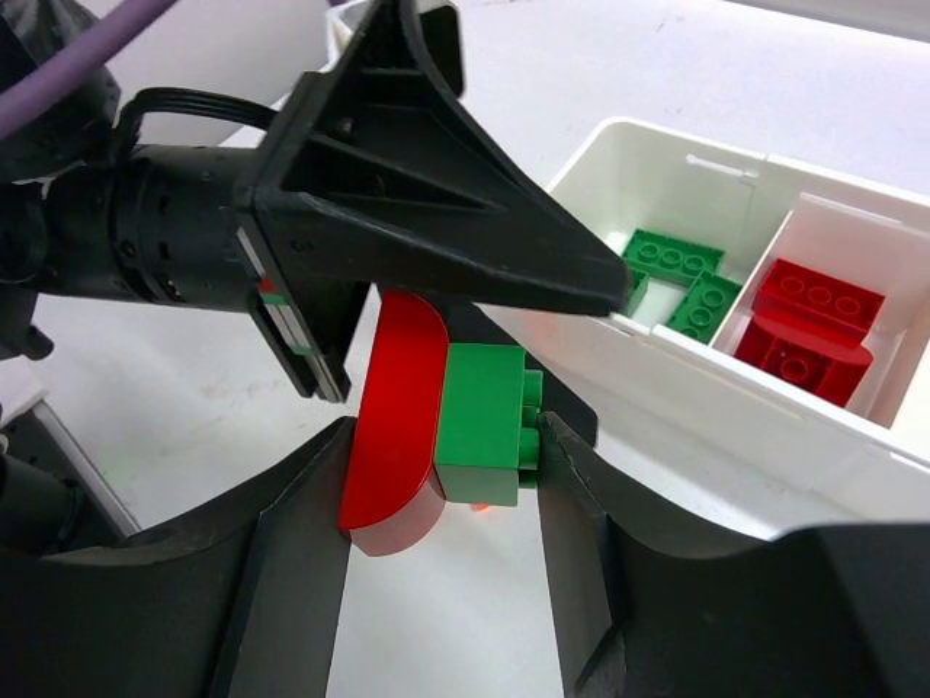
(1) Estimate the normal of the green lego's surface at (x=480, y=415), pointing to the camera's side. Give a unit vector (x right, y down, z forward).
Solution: [-0.09, -0.53, -0.85]
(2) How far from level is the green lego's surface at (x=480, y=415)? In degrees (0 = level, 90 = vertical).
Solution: 5°
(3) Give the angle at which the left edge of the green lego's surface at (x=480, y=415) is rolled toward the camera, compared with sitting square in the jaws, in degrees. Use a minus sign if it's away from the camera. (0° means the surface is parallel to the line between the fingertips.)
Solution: -4
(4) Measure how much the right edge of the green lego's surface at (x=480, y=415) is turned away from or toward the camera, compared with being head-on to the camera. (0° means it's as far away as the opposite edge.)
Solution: Toward the camera by 5°
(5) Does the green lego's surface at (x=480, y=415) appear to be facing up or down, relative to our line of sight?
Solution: Up
